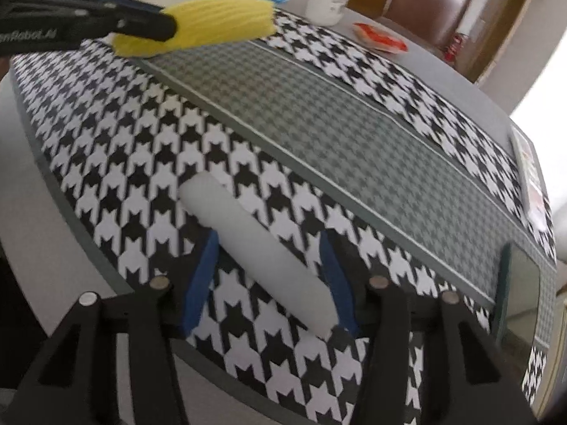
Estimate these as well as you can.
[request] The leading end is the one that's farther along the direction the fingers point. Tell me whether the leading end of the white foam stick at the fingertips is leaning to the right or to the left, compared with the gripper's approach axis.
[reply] Left
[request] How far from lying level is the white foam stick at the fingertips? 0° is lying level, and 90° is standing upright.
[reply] 1°
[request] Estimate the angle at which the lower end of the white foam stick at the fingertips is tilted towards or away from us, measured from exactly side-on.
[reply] Towards by 6°
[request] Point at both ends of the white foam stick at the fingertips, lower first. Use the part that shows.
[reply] [336, 327] and [190, 177]
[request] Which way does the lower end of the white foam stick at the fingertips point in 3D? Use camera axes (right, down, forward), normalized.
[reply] x=0.71, y=0.69, z=-0.14
